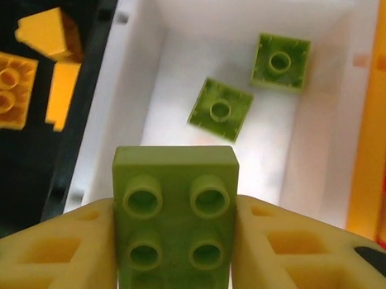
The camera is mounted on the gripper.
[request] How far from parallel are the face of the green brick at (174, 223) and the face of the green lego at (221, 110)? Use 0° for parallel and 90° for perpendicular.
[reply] 27 deg.
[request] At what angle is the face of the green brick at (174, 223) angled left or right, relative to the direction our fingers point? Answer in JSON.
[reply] {"direction": "none", "degrees": 0}
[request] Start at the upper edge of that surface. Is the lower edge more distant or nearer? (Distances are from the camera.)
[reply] More distant.
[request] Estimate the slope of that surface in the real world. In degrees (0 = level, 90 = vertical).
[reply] 24 deg.
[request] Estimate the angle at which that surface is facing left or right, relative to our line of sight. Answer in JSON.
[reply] {"direction": "right", "degrees": 2}
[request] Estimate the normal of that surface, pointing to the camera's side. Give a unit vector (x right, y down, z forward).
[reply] (0.08, 0.38, -0.92)
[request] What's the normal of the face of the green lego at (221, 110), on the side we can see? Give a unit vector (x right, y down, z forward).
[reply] (-0.03, -0.07, -1.00)
